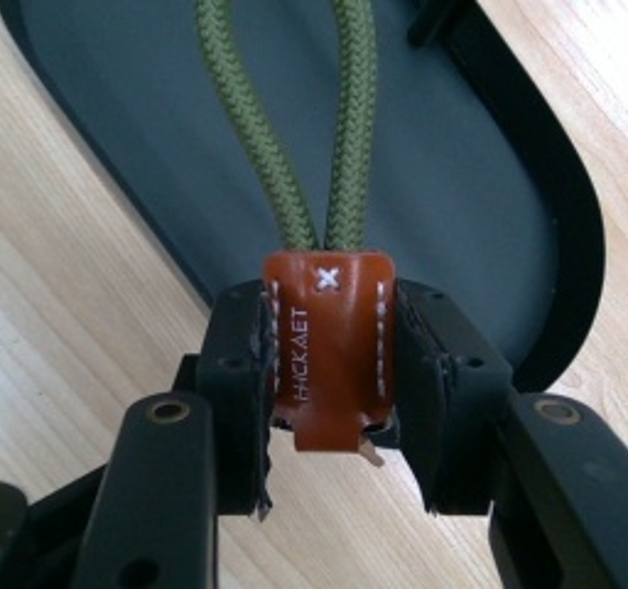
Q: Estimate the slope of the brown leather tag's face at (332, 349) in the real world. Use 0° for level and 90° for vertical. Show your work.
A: Normal (right, down, forward): x=0.01, y=0.12, z=-0.99
Up: x=0.13, y=0.01, z=-0.99
Result: 9°
